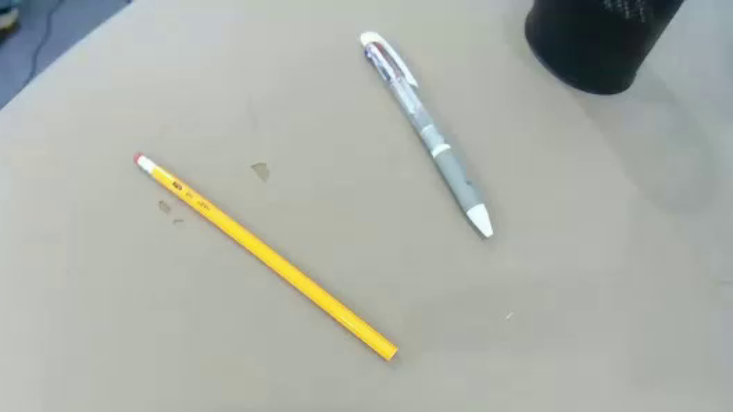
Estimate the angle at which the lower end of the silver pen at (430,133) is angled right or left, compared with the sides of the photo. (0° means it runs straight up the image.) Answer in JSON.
{"direction": "right", "degrees": 30}
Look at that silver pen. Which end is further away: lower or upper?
The upper end.
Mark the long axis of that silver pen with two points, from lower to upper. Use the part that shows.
(487,238) and (365,31)
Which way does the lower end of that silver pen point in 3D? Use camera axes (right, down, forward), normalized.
x=0.40, y=0.84, z=-0.35
